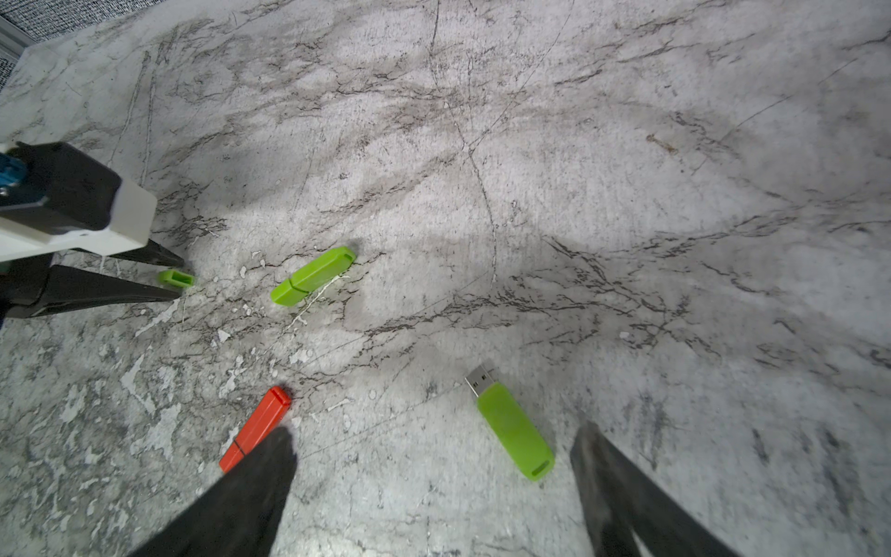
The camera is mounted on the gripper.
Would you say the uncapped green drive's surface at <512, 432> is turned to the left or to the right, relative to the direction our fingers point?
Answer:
to the left
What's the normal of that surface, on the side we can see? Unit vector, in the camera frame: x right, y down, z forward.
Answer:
x=-0.25, y=-0.25, z=-0.93
